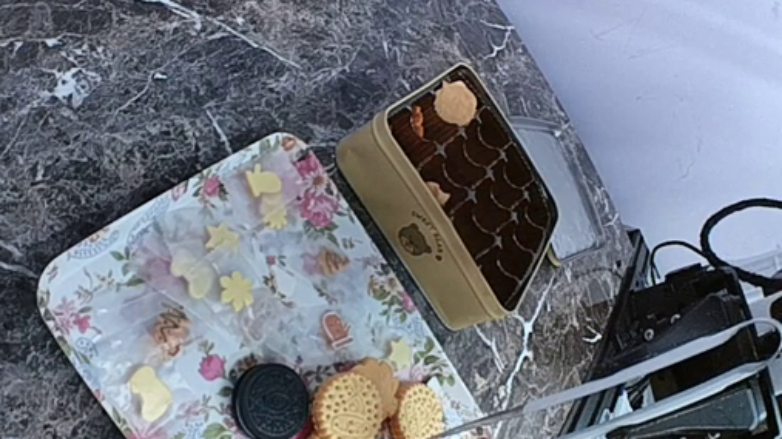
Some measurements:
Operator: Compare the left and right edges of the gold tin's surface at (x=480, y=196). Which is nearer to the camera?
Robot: The left edge
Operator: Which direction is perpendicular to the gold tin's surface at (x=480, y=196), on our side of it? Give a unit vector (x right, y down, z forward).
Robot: [0.63, -0.37, -0.68]
